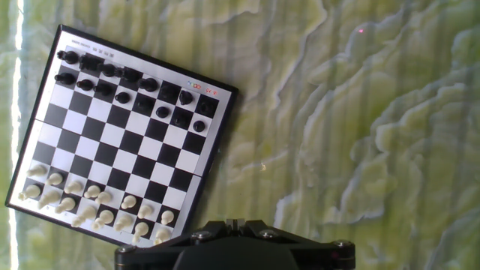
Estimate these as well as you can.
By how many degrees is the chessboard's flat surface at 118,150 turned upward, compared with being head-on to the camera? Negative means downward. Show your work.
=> Normal (right, down, forward): x=0.00, y=0.09, z=-1.00
Result: -8
